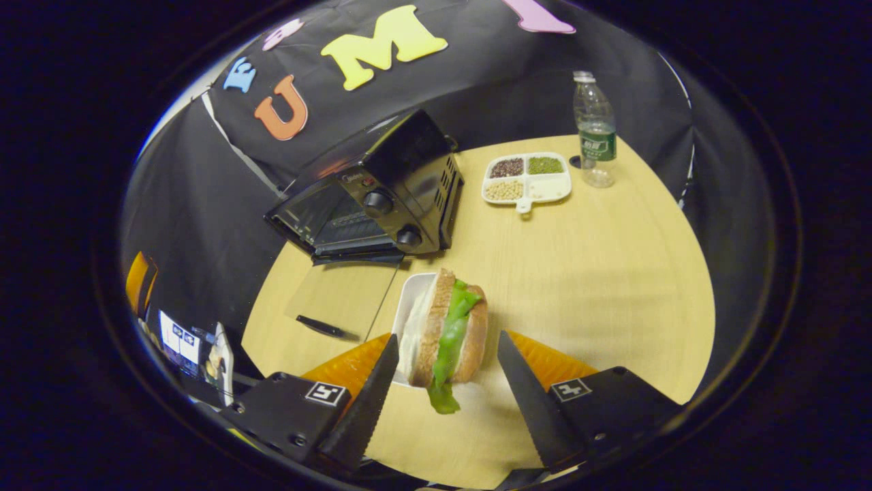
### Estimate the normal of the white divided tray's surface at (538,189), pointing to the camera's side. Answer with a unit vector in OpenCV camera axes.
x=-0.41, y=-0.53, z=-0.74

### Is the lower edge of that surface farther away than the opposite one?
no

